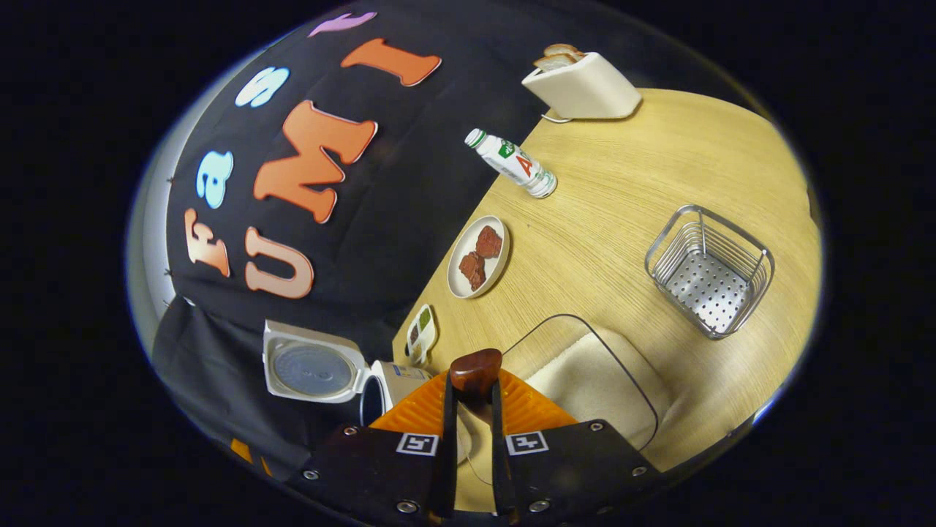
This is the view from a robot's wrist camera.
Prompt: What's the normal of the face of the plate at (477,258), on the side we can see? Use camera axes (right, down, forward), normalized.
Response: [-0.83, -0.31, -0.46]

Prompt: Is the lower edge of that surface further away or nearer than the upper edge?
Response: Nearer

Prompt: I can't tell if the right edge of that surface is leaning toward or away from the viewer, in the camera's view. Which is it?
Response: Toward

